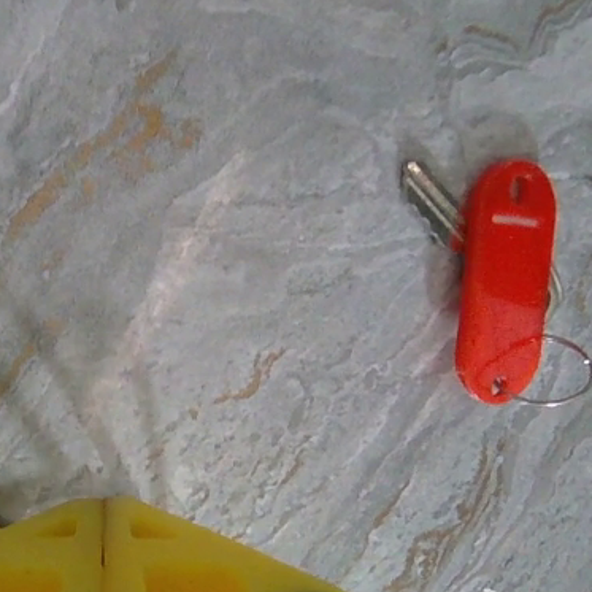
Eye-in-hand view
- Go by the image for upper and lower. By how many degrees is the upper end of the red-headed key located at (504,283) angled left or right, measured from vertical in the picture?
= Right by 5°
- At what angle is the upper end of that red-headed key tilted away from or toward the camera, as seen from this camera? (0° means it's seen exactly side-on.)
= Toward by 2°
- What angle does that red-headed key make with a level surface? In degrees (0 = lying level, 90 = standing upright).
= 5°
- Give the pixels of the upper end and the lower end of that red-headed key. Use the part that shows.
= (513,160) and (494,403)
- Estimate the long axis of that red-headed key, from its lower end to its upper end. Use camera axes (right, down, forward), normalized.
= [0.05, -1.00, -0.06]
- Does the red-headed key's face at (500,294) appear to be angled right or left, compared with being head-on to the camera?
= Right
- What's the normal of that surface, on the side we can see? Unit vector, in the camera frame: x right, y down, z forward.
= [0.57, 0.08, -0.82]
